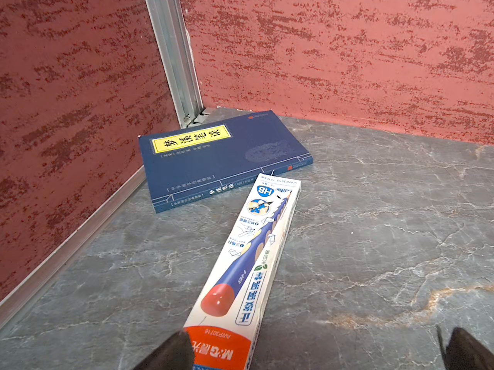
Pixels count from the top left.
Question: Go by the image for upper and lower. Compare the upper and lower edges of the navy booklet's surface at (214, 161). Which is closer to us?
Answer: the lower edge

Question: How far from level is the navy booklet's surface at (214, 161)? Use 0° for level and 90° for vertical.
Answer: 2 deg

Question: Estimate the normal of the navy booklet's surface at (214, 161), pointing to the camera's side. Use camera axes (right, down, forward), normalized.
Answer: [-0.09, -0.75, -0.66]

